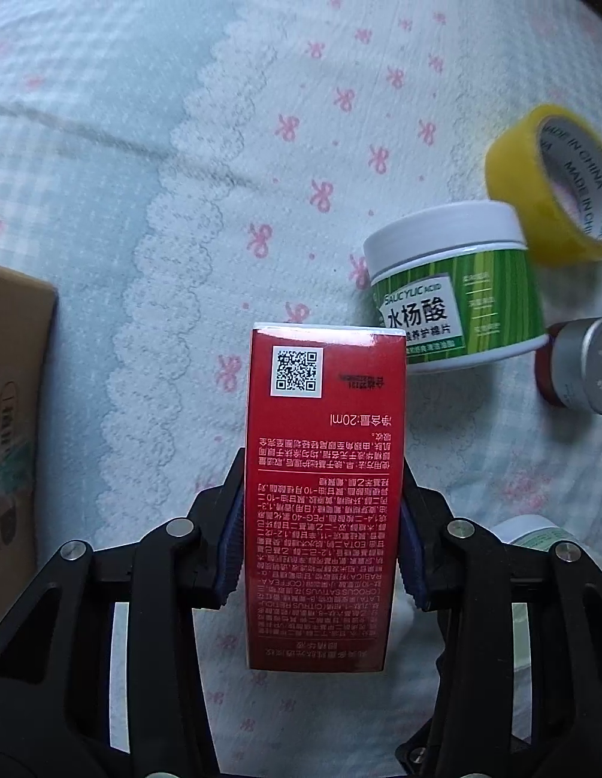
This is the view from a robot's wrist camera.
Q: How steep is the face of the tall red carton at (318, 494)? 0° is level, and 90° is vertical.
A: 11 degrees
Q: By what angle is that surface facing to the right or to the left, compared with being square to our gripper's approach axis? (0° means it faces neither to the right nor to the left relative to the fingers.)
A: to the right by 4 degrees
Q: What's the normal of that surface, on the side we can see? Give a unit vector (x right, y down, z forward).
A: [0.02, -0.03, -1.00]
